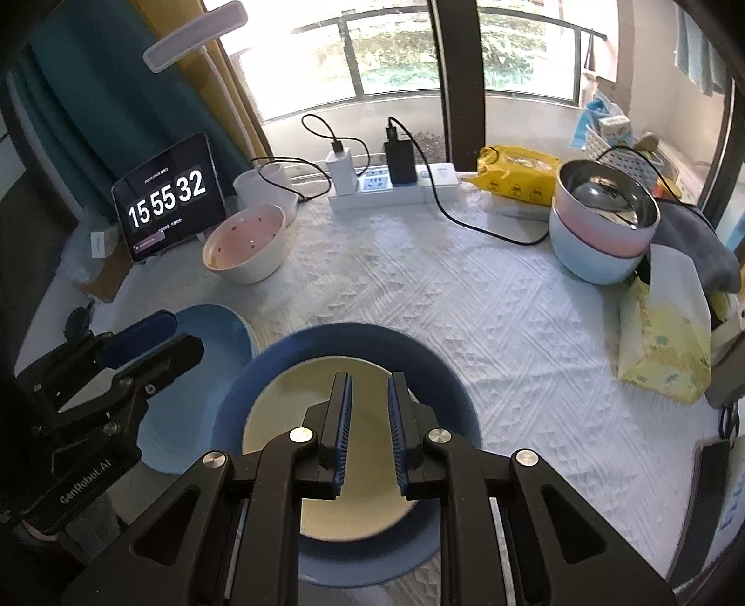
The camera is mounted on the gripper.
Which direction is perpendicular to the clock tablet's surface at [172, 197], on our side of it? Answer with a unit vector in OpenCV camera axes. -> [0.12, 0.39, -0.92]
